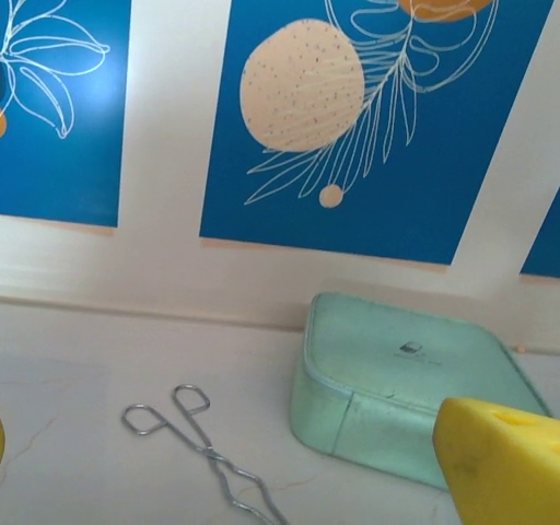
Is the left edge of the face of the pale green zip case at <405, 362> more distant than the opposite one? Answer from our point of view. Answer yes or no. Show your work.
Normal (right, down, forward): (0.20, -0.91, -0.37)
Result: No
